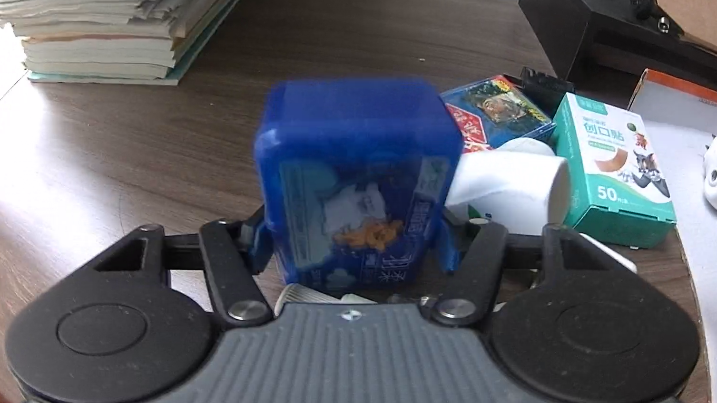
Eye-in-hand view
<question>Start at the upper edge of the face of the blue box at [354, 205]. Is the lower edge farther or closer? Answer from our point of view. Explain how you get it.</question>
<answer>Normal (right, down, forward): x=0.10, y=0.72, z=-0.69
Result: Farther</answer>
